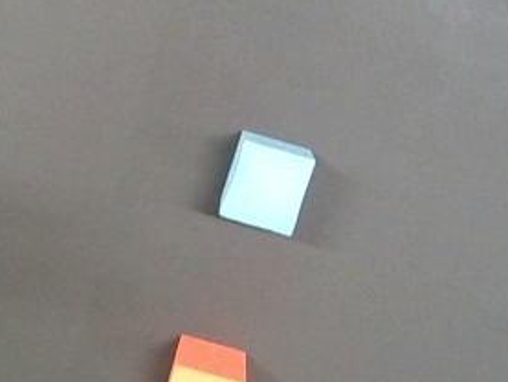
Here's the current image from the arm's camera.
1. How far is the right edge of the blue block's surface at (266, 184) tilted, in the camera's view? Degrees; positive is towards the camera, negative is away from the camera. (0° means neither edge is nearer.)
-3
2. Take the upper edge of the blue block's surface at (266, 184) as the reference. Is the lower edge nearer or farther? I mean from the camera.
farther
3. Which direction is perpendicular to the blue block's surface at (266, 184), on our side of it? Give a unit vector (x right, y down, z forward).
[0.03, 0.18, -0.98]
